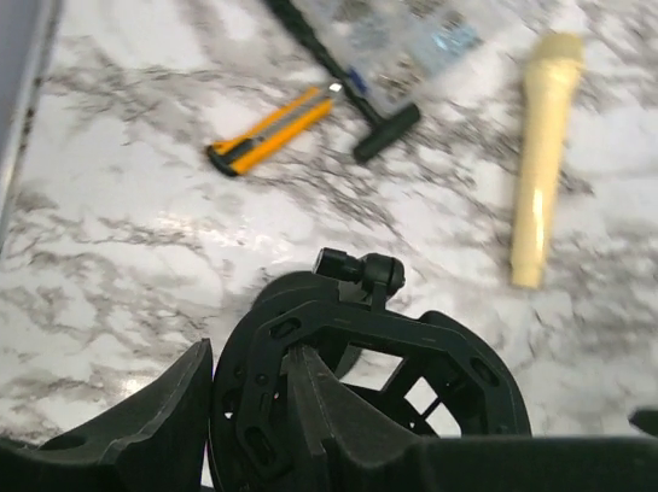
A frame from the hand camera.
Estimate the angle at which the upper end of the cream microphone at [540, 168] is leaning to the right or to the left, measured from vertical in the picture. right by 7 degrees
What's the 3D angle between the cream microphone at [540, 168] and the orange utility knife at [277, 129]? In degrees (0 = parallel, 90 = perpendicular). 50 degrees
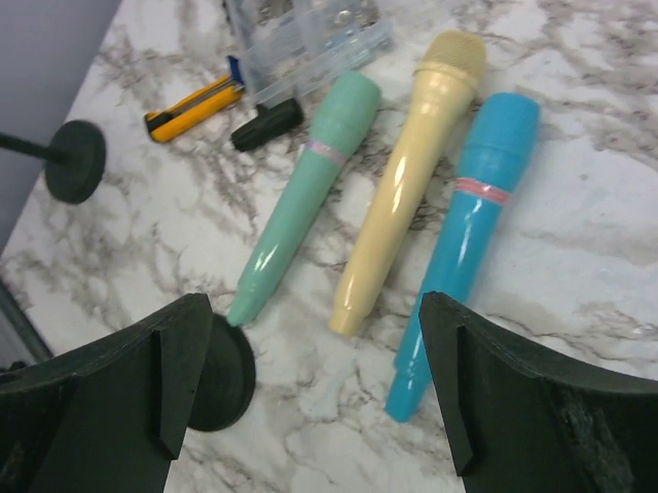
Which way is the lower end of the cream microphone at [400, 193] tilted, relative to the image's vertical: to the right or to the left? left
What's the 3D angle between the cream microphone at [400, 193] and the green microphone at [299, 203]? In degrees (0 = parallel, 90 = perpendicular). 7 degrees
